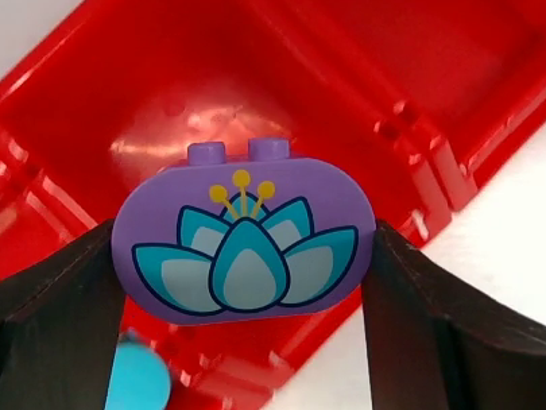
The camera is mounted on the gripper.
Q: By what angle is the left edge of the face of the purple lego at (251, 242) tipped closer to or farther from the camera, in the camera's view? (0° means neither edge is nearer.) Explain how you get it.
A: Normal (right, down, forward): x=0.12, y=0.20, z=-0.97
Result: Closer to the camera by 5°
